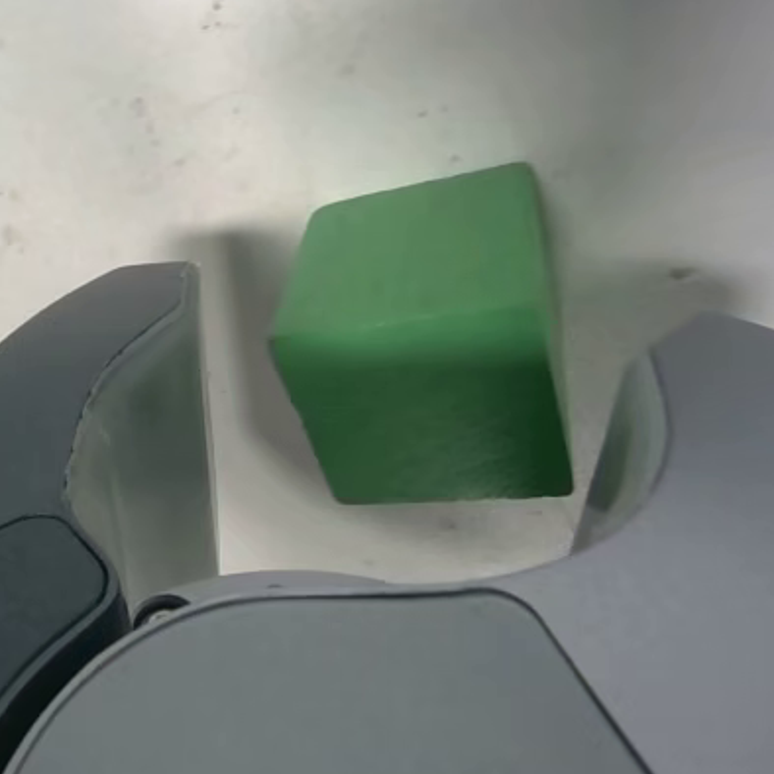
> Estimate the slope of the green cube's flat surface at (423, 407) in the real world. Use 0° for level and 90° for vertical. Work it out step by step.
Normal (right, down, forward): x=-0.11, y=0.65, z=-0.75
Up: x=-0.11, y=0.67, z=-0.73
Result: 2 deg
